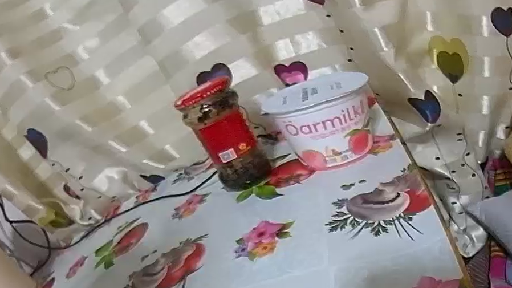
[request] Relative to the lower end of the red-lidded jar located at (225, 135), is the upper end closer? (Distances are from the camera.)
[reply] Yes
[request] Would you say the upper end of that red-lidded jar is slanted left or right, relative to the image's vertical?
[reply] Left
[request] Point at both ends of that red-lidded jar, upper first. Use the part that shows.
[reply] (200, 84) and (250, 186)
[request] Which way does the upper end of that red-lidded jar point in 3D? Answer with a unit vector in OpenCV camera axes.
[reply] (-0.37, -0.87, -0.33)
